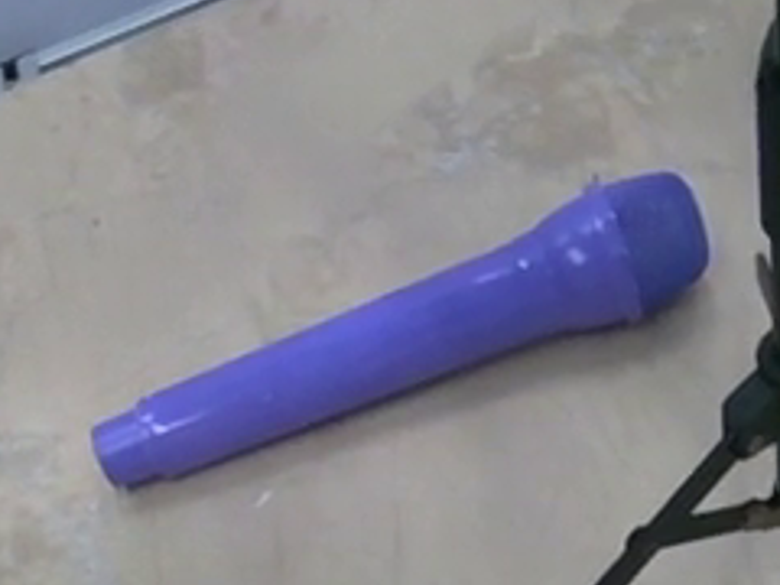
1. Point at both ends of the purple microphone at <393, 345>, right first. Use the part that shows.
<700, 218> and <102, 467>
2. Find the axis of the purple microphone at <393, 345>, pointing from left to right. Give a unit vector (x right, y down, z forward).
[0.93, -0.37, -0.05]
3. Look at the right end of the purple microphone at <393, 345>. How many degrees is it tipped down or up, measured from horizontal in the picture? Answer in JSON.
{"direction": "up", "degrees": 23}
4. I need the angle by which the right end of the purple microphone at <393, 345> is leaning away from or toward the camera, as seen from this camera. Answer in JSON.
{"direction": "toward", "degrees": 4}
